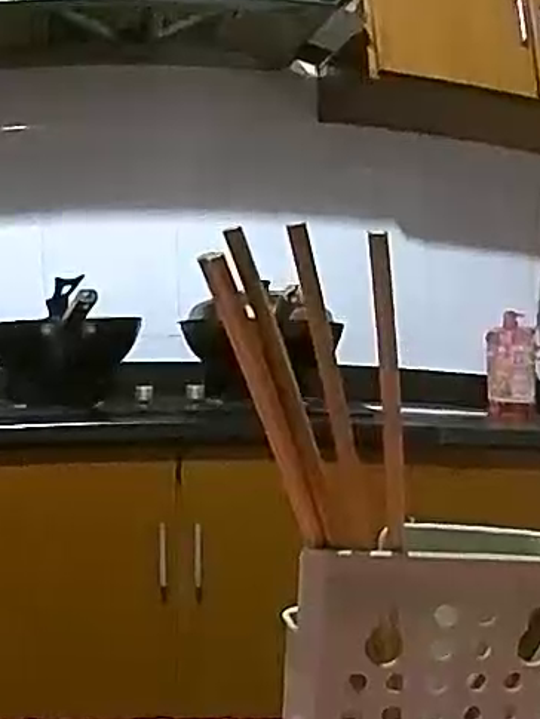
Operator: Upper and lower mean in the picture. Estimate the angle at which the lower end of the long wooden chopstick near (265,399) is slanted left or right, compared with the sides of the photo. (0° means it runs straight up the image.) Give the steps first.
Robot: Ends: lower (319,547); upper (206,253)
Result: Right by 21 degrees
